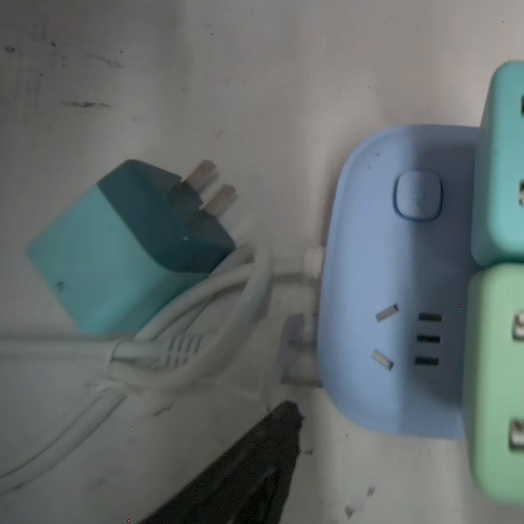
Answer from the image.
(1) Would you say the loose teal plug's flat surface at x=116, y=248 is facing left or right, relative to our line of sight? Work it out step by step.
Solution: Normal (right, down, forward): x=-0.51, y=-0.10, z=-0.86
Result: Left
